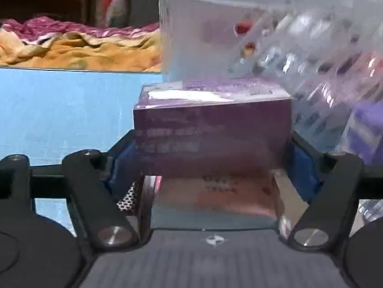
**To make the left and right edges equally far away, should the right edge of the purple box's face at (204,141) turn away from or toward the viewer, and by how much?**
turn it 8° toward the viewer

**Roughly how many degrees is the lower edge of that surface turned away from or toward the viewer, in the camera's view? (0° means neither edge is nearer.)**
26° away

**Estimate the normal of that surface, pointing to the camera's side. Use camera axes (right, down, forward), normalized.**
x=0.09, y=0.44, z=-0.89

